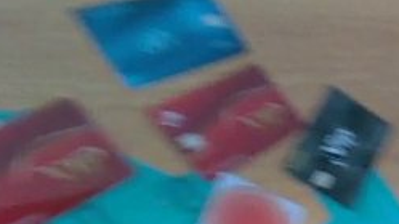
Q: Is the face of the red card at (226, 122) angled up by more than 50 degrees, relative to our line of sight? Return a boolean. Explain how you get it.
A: Normal (right, down, forward): [0.25, -0.48, -0.84]
Result: False
